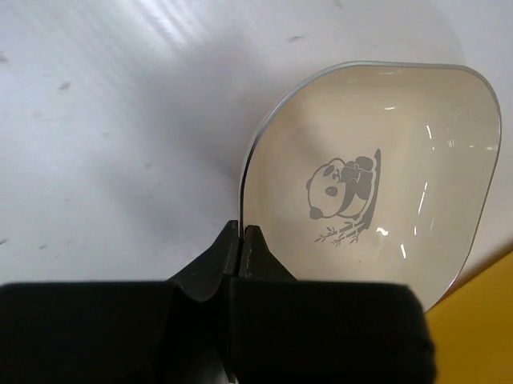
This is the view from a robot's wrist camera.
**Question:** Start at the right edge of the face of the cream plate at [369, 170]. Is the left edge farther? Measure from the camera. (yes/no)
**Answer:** No

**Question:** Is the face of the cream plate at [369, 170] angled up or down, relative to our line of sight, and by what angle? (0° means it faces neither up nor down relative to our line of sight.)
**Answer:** Down by 18 degrees

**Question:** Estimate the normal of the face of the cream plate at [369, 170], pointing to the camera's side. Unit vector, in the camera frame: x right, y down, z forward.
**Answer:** x=0.22, y=0.32, z=-0.92

